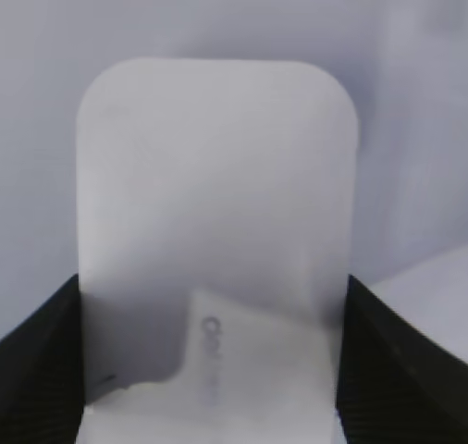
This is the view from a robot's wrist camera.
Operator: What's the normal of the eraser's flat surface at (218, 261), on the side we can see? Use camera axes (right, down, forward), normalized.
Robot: (0.06, 0.20, -0.98)
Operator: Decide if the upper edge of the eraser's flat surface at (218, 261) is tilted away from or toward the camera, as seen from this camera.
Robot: Toward.
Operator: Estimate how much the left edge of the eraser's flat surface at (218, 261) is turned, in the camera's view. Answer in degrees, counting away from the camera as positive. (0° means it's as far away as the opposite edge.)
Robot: -2
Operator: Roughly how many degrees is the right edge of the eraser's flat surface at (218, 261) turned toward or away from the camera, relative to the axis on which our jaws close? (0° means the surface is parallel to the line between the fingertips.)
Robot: Toward by 1 degree.
